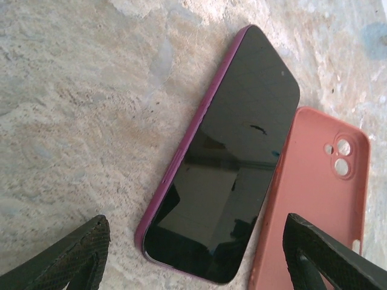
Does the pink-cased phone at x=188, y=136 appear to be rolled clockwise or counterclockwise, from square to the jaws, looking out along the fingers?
clockwise
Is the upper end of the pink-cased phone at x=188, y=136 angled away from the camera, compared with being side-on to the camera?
yep
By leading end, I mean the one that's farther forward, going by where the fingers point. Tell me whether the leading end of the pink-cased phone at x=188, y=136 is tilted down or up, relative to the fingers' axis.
up
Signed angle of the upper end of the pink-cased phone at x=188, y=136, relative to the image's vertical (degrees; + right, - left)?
27
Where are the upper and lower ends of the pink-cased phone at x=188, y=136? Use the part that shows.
x=246, y=22 and x=132, y=248
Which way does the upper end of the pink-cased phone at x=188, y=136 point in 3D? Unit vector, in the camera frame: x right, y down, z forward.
(0.42, -0.85, 0.31)
